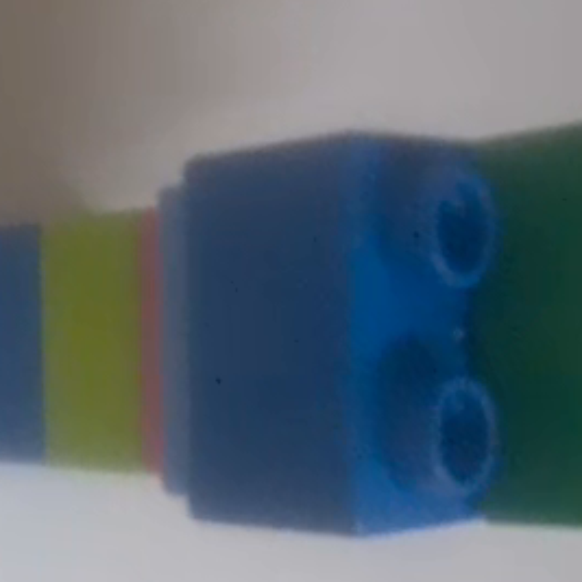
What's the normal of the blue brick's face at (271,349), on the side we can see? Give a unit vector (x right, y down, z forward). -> (-0.63, -0.01, -0.78)
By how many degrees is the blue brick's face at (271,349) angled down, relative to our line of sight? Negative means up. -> 1
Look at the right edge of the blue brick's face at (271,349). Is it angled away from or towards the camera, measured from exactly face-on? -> towards the camera
